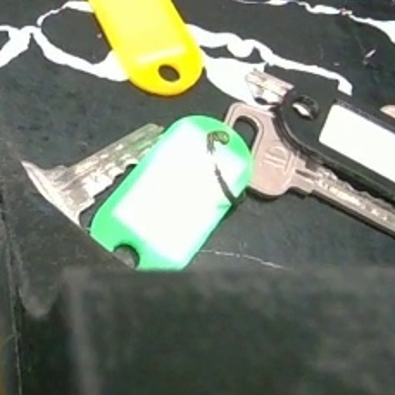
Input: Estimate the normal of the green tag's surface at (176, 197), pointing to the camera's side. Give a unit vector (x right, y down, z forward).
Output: [0.29, -0.35, -0.89]
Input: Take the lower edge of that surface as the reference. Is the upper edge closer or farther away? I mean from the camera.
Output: farther away
